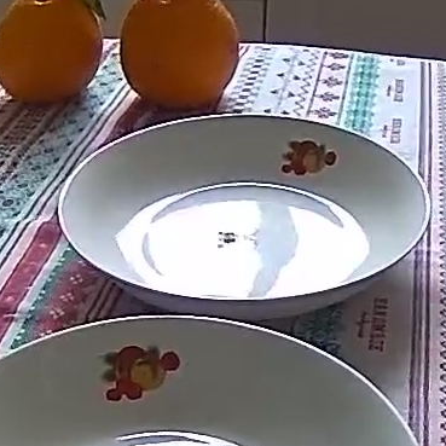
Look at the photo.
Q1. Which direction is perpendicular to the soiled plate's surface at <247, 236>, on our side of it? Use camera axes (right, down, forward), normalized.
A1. x=-0.05, y=-0.85, z=-0.52

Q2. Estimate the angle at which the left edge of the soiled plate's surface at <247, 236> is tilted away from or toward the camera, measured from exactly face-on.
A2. 4° away from the camera

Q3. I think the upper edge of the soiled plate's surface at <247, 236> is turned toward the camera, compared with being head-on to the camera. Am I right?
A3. no

